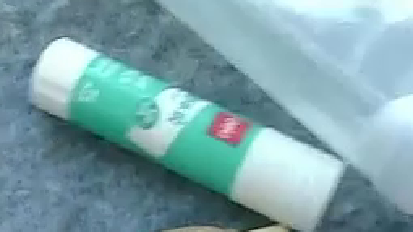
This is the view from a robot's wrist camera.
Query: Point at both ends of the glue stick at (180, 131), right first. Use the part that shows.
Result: (327, 205) and (38, 60)
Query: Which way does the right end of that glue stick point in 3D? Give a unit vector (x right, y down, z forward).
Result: [0.88, 0.44, -0.16]
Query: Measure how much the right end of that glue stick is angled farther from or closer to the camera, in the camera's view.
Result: closer to the camera by 11 degrees
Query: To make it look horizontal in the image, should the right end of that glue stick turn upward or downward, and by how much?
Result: turn it upward by 27 degrees
